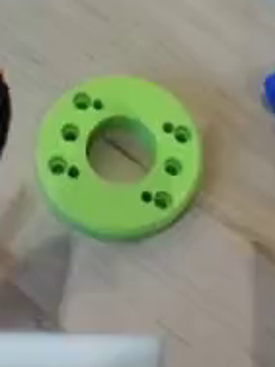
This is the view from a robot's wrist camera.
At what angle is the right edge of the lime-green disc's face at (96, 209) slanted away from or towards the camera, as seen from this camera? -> Away by 4 deg
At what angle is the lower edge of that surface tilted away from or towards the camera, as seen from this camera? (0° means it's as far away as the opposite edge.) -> Towards by 14 deg
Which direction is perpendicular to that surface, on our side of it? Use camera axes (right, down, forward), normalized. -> x=0.12, y=-0.28, z=-0.95
